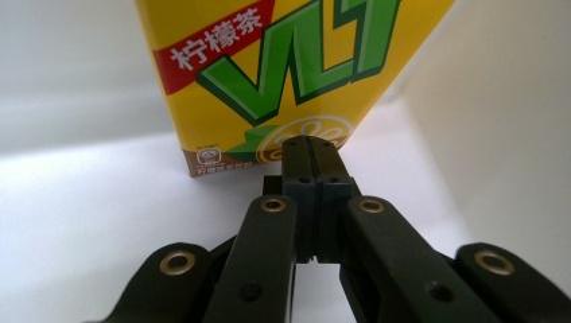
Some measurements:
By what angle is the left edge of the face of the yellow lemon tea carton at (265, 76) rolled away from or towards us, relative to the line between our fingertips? 15° towards us
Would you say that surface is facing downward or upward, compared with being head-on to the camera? Downward
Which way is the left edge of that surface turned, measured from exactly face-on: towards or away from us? Towards us
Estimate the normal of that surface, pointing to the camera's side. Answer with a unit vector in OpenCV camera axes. [0.25, 0.89, -0.39]
